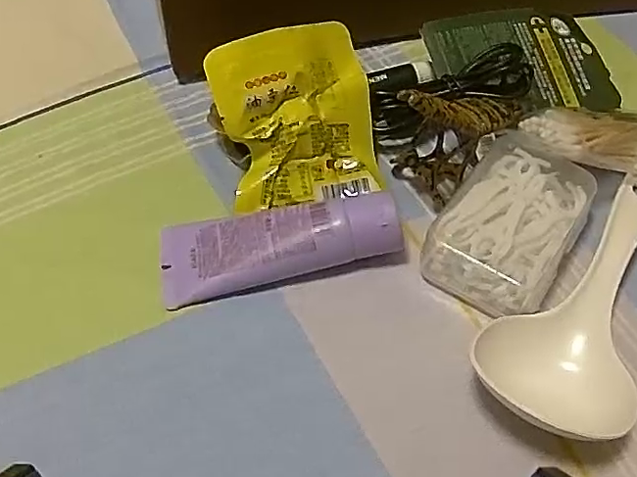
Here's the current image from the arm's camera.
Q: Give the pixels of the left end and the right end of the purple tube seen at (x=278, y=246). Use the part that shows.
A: (x=158, y=274) and (x=398, y=218)
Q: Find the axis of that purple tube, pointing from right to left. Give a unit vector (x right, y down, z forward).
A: (-0.97, 0.22, 0.07)
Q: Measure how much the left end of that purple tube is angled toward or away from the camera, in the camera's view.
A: Away by 8 degrees.
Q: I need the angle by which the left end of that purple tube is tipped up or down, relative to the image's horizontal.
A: Down by 13 degrees.
